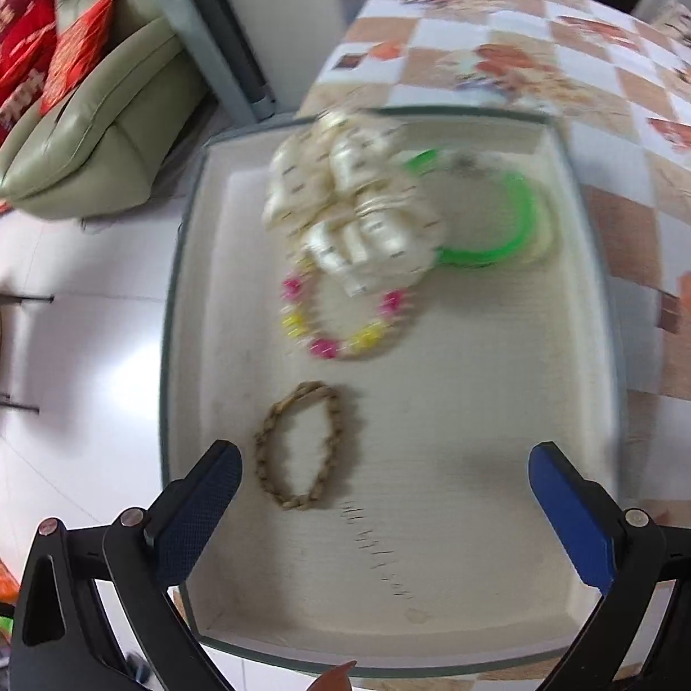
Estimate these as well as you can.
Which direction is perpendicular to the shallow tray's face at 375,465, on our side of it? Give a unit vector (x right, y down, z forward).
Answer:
(-0.18, -0.17, -0.97)
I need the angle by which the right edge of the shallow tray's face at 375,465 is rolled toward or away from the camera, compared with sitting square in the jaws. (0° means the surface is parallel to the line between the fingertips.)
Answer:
5° toward
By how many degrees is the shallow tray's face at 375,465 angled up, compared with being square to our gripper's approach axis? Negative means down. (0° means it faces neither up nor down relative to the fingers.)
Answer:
26
